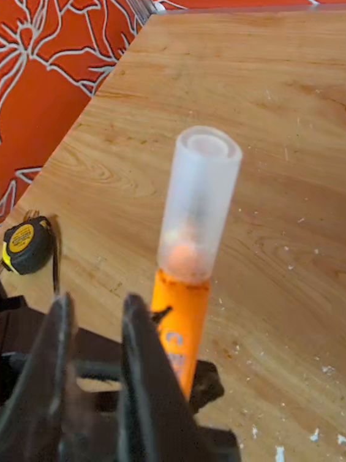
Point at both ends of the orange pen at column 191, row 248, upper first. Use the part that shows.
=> column 212, row 127 and column 167, row 390
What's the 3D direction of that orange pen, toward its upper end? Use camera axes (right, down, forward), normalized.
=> [0.14, -0.76, -0.64]
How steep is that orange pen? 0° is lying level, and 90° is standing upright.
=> 52 deg
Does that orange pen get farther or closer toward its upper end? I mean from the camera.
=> closer
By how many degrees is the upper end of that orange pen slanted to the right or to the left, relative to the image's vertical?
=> 10 deg right
